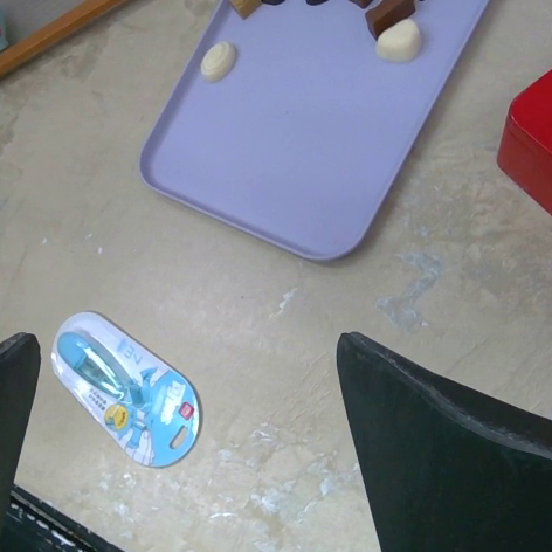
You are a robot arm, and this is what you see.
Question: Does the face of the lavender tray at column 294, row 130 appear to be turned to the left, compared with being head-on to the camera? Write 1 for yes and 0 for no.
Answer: 1

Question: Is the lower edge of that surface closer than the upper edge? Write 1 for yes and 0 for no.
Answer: 1

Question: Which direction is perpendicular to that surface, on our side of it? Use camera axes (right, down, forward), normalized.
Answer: x=-0.28, y=-0.23, z=-0.93

